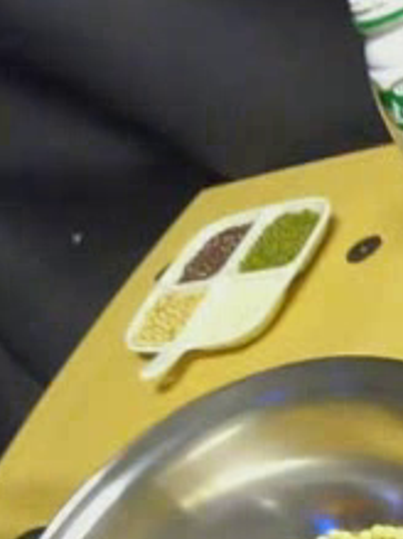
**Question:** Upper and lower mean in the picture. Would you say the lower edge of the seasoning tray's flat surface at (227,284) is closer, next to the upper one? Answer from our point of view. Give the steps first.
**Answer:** Normal (right, down, forward): [-0.57, -0.72, -0.40]
Result: Yes

